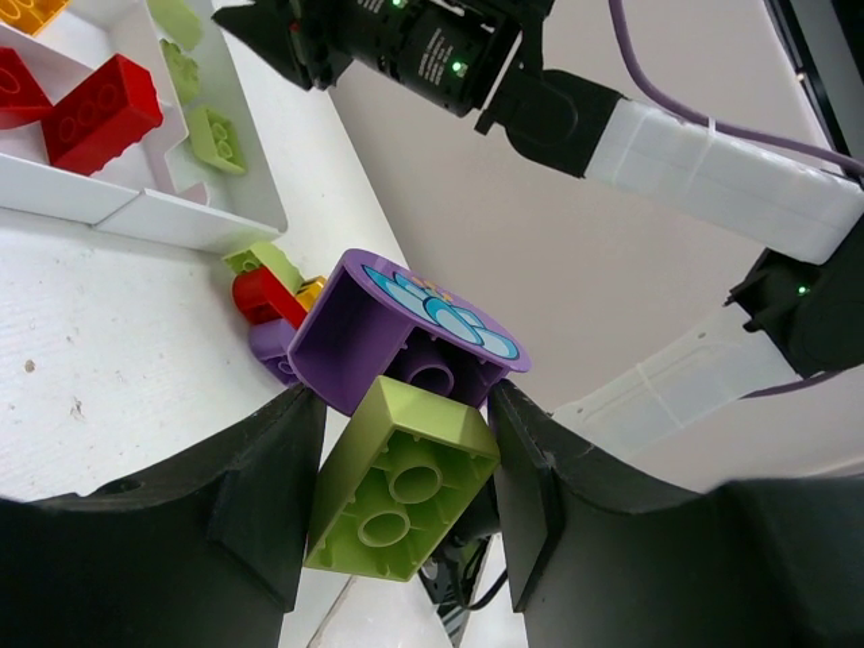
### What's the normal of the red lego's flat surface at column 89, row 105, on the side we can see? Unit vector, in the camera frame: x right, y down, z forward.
[-0.37, -0.07, -0.93]

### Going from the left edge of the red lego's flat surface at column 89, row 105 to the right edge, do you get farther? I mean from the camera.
No

